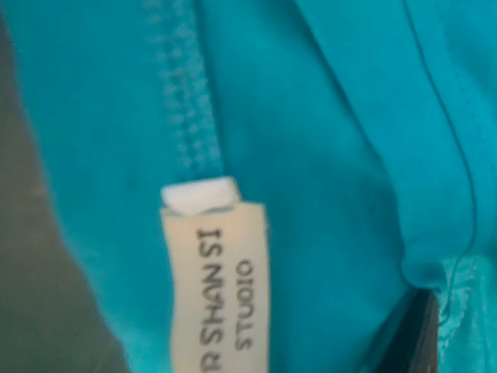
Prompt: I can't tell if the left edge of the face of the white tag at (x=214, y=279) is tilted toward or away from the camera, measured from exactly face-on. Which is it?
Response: away from the camera

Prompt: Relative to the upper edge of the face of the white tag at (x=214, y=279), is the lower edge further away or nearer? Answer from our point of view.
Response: further away

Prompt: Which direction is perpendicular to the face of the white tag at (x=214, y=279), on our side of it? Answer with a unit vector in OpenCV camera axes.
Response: (-0.15, 0.56, -0.81)

